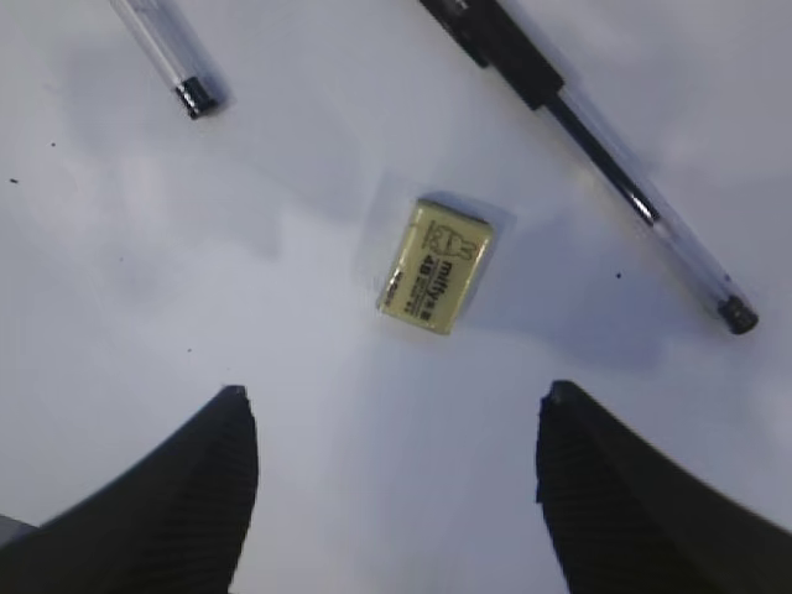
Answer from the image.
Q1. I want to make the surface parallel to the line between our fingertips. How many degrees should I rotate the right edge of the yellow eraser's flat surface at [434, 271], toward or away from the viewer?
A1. Turn it 6° away from the viewer

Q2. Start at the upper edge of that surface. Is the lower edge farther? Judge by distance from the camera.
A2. Yep

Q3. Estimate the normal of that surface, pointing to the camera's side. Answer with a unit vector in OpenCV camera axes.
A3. (-0.09, 0.29, -0.95)

